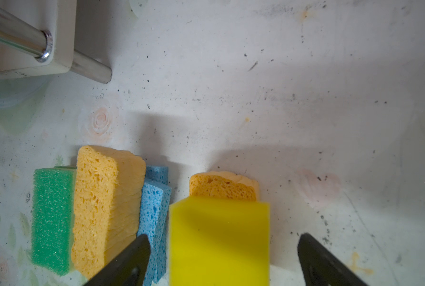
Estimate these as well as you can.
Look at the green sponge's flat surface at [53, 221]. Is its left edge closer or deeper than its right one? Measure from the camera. Deeper
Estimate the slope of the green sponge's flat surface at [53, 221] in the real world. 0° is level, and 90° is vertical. 1 degree
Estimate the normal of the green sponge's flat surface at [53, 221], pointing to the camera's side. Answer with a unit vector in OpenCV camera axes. (-0.37, -0.07, -0.93)
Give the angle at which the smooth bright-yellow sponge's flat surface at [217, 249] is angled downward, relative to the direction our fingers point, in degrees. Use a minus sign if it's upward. -28
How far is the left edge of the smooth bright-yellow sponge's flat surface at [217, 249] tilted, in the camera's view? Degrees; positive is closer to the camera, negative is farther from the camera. -20
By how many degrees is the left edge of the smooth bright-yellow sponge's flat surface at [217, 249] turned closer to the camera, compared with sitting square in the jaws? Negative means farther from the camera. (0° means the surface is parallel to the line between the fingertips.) -16
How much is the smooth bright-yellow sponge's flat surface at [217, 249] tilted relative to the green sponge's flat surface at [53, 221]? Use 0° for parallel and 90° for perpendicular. 2 degrees
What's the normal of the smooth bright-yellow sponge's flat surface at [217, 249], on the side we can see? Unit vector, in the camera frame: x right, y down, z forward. (-0.33, -0.07, -0.94)
